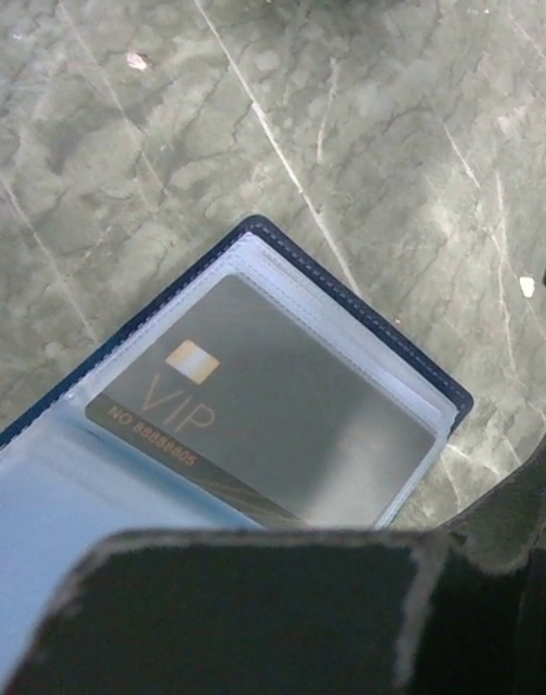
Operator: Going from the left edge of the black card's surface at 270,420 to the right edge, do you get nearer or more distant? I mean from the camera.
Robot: More distant.
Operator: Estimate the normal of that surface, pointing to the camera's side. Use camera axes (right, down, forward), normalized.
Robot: x=0.22, y=-0.12, z=-0.97
